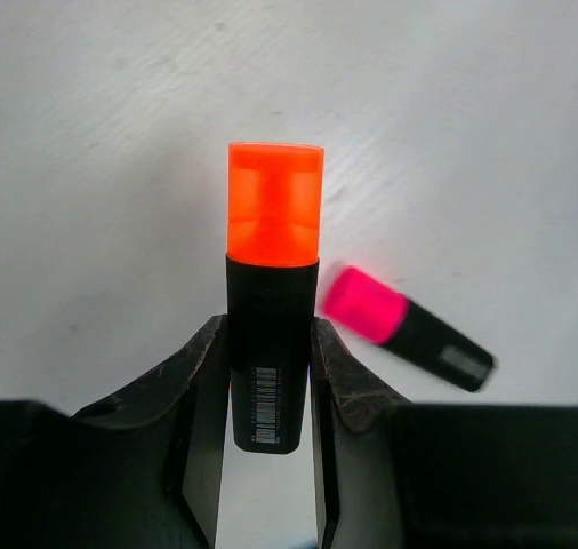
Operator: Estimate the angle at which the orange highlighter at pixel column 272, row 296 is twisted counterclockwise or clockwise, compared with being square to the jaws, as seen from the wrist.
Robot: clockwise by 4°
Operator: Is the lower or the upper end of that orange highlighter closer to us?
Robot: upper
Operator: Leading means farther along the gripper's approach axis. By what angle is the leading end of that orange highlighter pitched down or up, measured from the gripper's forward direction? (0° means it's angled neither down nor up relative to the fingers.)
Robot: up by 61°
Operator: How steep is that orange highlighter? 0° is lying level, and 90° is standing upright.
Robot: 9°
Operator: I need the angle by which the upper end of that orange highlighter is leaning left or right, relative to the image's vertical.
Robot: right by 3°
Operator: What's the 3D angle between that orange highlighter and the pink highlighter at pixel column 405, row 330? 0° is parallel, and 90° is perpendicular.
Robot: 59°
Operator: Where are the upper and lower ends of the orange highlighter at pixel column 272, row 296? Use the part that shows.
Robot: column 281, row 144 and column 264, row 452
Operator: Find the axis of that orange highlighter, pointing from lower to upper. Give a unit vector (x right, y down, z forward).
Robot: [0.06, -0.93, -0.36]
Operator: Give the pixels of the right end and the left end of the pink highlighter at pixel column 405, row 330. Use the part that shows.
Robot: column 487, row 378 and column 331, row 286
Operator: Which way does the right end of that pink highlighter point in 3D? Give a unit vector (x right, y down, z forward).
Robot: [0.80, 0.46, 0.39]
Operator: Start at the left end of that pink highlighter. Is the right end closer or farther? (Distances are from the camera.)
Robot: farther
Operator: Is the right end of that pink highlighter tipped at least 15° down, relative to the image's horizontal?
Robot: yes
